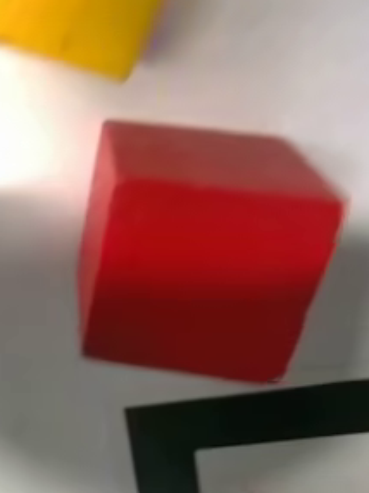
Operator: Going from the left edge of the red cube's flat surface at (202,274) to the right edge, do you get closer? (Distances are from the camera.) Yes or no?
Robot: No
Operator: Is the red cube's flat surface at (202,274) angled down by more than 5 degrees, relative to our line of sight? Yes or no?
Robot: Yes
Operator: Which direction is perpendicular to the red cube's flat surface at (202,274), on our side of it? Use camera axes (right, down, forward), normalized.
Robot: [0.13, 0.37, -0.92]
